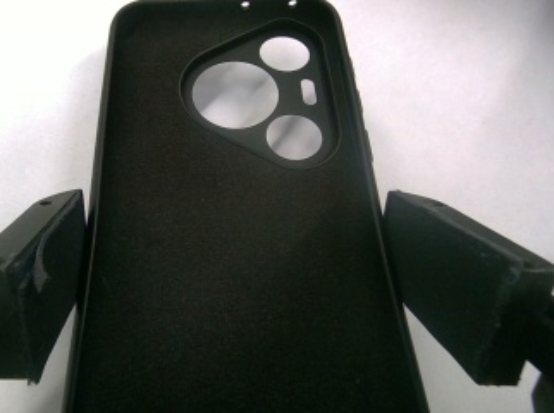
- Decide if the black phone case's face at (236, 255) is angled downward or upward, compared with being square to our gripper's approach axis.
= up
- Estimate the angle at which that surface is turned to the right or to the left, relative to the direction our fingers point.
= left by 1 deg
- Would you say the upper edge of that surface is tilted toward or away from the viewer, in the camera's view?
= away
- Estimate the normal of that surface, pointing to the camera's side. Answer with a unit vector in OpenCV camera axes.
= (0.18, -0.43, -0.88)
